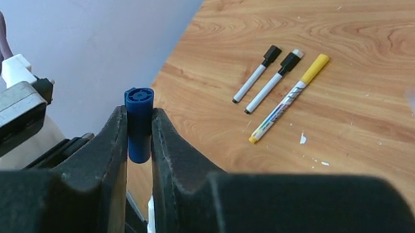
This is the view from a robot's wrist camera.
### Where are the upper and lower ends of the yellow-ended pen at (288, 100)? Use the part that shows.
(327, 55) and (251, 142)

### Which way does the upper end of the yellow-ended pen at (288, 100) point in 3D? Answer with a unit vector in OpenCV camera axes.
x=0.63, y=-0.76, z=-0.17

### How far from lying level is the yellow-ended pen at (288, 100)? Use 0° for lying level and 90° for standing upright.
0°.

